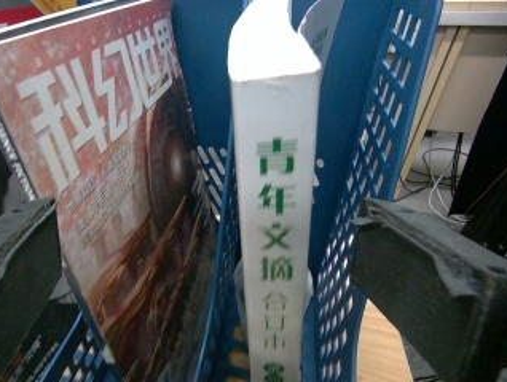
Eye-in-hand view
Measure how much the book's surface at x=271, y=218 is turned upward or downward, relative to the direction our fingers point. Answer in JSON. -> {"direction": "down", "degrees": 15}
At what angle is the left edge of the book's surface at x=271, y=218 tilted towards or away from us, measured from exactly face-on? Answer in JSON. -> {"direction": "towards", "degrees": 5}
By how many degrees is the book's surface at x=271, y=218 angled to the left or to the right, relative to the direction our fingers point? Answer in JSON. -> {"direction": "left", "degrees": 9}
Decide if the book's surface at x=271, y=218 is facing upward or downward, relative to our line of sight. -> down
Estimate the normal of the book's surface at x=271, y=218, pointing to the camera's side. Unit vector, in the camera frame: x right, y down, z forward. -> (0.03, 0.54, -0.84)
